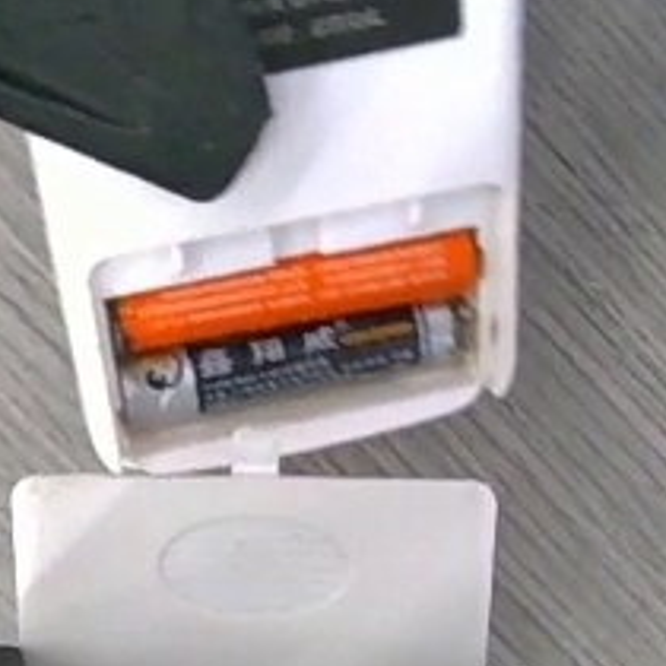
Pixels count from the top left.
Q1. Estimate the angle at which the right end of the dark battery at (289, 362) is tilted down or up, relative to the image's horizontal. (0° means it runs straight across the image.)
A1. Up by 12 degrees.

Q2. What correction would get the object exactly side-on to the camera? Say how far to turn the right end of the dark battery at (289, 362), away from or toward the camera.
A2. Turn it toward the camera by 8 degrees.

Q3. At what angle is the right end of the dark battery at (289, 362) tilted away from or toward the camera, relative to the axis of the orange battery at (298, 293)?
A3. Toward the camera by 3 degrees.

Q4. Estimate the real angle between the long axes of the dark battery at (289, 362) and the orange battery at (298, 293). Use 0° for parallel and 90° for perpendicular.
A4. 3 degrees.

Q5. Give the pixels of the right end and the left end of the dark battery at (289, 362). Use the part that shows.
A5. (460, 325) and (120, 399)

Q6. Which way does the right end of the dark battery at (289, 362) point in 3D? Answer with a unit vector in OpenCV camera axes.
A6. (0.96, -0.20, 0.17)

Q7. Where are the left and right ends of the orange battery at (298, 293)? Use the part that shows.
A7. (120, 328) and (478, 259)

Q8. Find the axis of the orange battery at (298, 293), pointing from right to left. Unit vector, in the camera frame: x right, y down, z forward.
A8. (-0.96, 0.18, -0.22)

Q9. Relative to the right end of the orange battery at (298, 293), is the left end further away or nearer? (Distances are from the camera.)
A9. Nearer.

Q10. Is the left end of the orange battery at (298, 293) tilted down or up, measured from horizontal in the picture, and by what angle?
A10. Down by 11 degrees.

